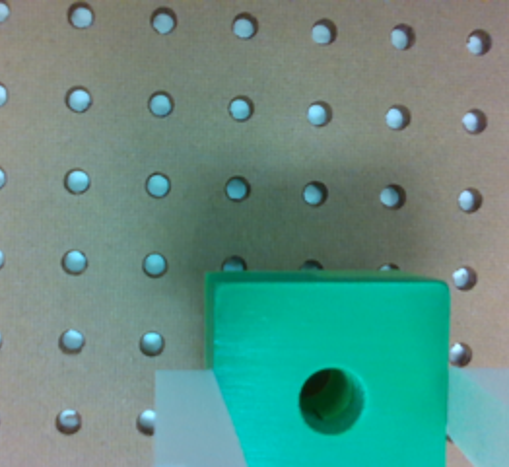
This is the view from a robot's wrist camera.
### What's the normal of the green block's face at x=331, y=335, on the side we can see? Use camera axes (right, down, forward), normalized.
(0.11, 0.06, -0.99)

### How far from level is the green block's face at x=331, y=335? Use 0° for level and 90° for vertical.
3°

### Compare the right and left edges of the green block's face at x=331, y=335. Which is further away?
Right

